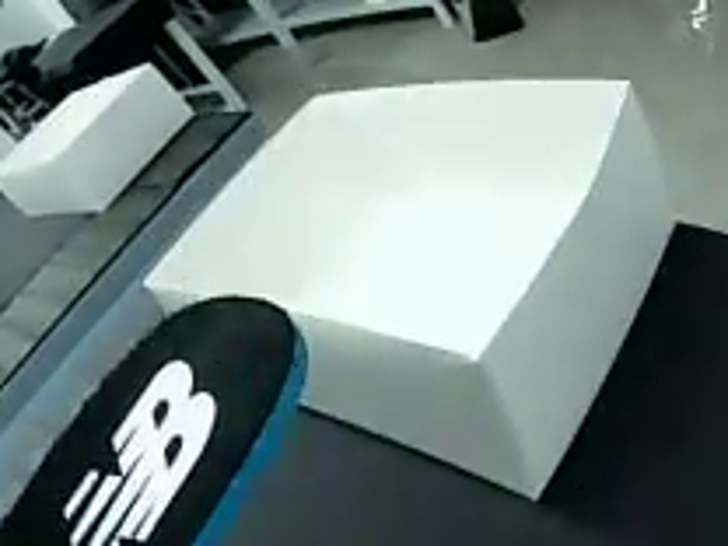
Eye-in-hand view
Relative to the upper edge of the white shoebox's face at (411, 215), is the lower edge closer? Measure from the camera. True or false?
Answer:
True
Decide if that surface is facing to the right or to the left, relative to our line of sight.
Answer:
Left
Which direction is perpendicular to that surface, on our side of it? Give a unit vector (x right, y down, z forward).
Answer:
(-0.43, -0.72, -0.54)
